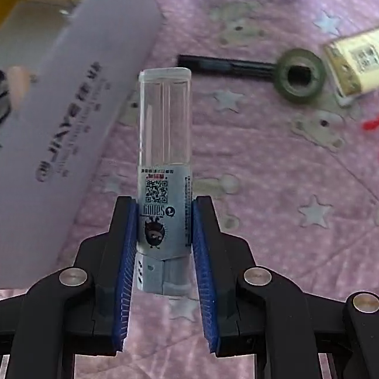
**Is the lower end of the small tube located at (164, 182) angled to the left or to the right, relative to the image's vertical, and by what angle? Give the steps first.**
Ends: lower (165, 295); upper (163, 67)
Result: to the right by 1°

